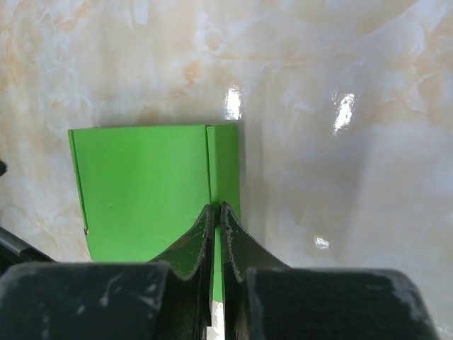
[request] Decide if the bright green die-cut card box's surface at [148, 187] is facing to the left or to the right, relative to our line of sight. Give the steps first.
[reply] Normal (right, down, forward): [-0.50, 0.20, -0.84]
Result: to the left
